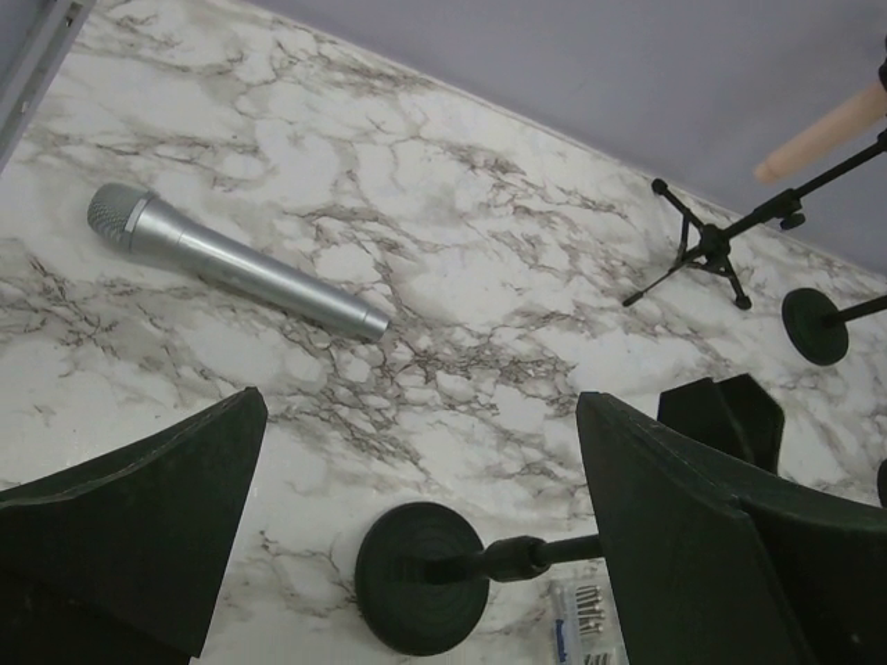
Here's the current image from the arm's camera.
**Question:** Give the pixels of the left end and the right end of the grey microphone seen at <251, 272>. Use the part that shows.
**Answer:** <91, 200> and <385, 331>

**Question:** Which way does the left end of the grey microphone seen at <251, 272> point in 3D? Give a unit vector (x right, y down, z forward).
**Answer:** (-0.86, -0.40, -0.34)

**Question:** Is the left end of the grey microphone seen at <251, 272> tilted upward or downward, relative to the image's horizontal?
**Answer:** Up.

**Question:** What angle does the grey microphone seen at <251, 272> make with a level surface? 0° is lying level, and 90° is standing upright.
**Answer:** 5°.

